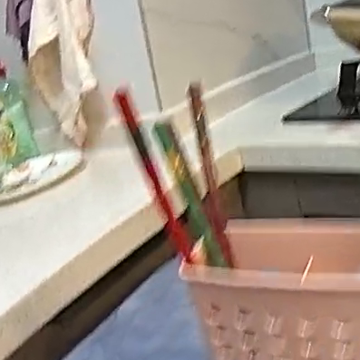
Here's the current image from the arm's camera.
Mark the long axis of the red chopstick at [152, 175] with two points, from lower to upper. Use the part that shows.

[188, 262] and [118, 88]

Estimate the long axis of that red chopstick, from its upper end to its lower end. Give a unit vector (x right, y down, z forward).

(0.37, 0.90, 0.22)

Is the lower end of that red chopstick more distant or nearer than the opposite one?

More distant

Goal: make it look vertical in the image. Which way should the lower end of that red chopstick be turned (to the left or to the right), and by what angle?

Turn it 22 degrees left

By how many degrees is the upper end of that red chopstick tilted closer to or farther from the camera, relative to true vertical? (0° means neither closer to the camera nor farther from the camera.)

6 degrees farther

